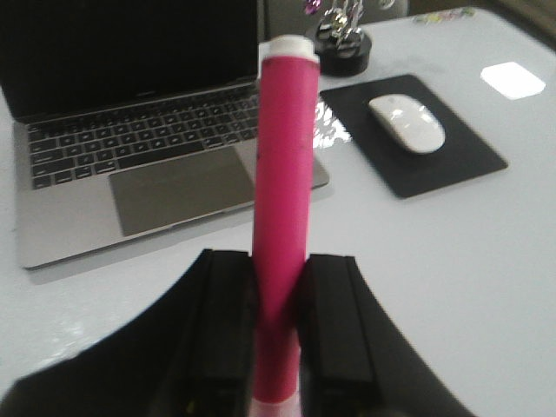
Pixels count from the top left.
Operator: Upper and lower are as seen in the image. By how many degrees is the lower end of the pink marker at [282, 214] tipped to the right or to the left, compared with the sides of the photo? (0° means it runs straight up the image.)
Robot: 3° to the left
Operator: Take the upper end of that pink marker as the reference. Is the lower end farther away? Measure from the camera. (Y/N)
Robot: Y
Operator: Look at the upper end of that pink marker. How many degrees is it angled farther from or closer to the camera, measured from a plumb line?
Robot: 35° farther from the camera
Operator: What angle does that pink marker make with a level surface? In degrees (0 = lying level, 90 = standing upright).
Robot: 55°
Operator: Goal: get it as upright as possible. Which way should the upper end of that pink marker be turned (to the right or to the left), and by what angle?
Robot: turn it 9° to the right
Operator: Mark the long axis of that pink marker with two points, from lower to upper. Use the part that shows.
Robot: [272, 403] and [291, 35]
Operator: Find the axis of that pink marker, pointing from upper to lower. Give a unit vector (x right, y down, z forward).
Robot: (-0.05, 0.97, 0.25)
